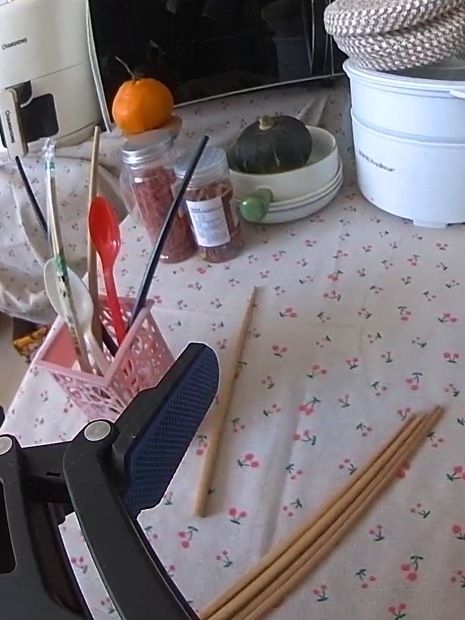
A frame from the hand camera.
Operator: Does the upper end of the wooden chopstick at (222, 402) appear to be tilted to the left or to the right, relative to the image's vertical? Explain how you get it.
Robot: Ends: upper (255, 287); lower (198, 517)
Result: to the right
